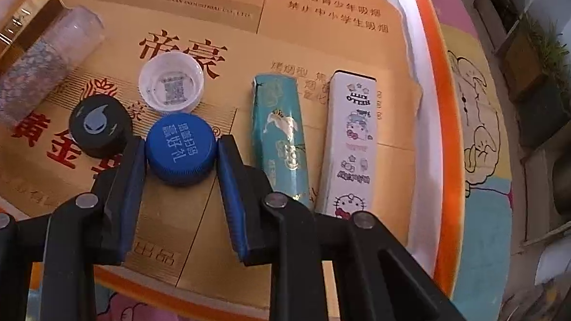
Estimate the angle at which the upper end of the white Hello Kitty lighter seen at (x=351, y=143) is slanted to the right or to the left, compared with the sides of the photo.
2° right

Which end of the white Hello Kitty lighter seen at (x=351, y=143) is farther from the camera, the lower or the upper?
upper

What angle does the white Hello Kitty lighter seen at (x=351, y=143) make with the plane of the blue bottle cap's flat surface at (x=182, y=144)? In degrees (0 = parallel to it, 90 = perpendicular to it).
2°

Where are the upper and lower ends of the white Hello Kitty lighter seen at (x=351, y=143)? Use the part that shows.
(x=351, y=69) and (x=345, y=216)

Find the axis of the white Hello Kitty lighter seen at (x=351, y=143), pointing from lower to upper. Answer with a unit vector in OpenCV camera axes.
x=0.13, y=-0.95, z=0.30

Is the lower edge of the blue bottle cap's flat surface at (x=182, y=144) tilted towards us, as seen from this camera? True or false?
true

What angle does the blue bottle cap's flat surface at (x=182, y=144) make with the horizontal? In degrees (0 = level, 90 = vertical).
1°

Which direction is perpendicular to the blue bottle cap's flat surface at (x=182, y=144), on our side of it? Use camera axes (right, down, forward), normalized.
x=0.24, y=-0.30, z=-0.92

